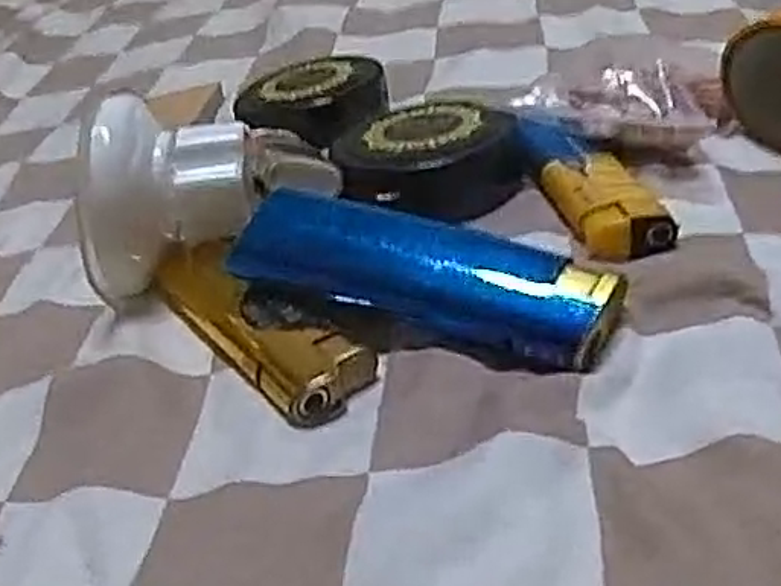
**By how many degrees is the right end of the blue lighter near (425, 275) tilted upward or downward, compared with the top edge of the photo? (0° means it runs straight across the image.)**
Down by 16 degrees.

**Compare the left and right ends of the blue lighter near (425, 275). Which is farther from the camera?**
Left.

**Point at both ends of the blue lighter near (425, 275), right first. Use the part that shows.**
(611, 335) and (237, 225)

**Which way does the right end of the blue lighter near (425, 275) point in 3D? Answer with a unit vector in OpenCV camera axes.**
(0.85, 0.28, -0.45)

